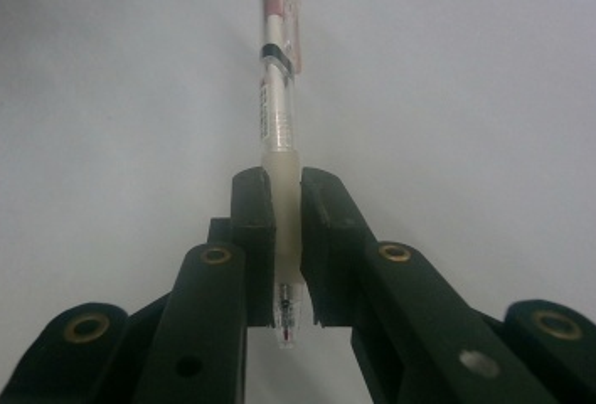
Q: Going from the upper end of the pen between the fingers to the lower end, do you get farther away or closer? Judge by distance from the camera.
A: Closer
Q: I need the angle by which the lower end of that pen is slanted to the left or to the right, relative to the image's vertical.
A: Right by 2 degrees
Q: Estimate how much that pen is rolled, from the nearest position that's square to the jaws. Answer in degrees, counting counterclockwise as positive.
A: 1
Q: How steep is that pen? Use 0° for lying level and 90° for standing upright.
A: 8 degrees
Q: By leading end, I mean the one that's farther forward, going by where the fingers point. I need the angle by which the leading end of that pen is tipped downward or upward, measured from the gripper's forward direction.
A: Up by 55 degrees
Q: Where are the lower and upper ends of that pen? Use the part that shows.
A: (289, 347) and (275, 0)
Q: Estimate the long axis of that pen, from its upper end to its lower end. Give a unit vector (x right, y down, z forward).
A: [0.05, 0.96, -0.28]
